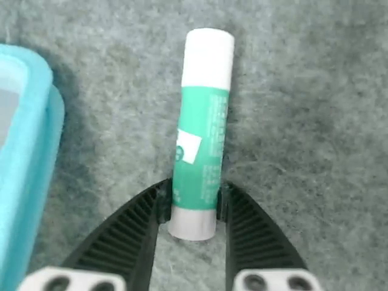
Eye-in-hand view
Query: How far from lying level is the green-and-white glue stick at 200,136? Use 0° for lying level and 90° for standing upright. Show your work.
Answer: Ends: upper 212,28; lower 188,240
Axis, lower to upper (right, down, forward): x=0.11, y=-0.99, z=-0.09
Up: x=-0.08, y=0.01, z=-1.00
Result: 4°
